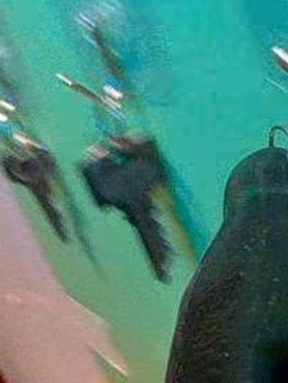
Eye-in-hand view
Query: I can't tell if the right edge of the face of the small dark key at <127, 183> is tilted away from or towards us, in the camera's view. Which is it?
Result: away
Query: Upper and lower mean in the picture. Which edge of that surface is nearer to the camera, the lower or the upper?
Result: the upper edge
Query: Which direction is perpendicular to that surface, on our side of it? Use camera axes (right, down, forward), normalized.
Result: [0.18, 0.34, -0.92]
